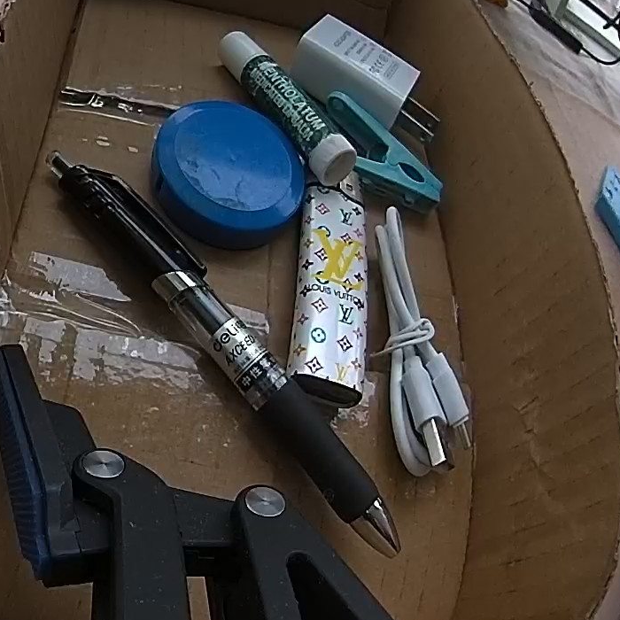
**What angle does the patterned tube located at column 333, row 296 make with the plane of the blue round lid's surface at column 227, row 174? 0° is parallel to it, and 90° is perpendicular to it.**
7°

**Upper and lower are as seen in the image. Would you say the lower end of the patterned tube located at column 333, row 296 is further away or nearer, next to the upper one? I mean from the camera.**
nearer

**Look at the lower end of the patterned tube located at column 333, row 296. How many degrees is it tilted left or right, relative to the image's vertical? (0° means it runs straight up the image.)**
1° left

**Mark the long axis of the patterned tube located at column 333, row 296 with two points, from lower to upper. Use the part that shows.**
column 325, row 407 and column 330, row 184

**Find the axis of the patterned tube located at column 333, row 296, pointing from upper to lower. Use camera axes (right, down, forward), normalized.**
[-0.04, 0.81, -0.58]

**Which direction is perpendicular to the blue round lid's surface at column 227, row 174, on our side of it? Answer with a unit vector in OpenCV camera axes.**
[0.43, -0.40, -0.81]

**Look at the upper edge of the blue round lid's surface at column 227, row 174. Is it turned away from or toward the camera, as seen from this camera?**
away

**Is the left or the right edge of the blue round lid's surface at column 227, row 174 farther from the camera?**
right

